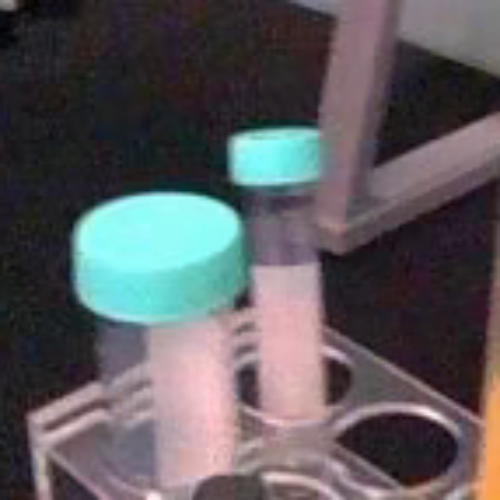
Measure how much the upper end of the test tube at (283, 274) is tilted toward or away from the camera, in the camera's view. toward by 13°
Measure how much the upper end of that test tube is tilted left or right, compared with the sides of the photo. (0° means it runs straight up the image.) left by 6°
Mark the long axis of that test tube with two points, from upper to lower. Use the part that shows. (268, 129) and (298, 422)
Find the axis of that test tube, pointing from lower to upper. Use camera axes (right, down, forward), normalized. (-0.11, -0.97, -0.20)
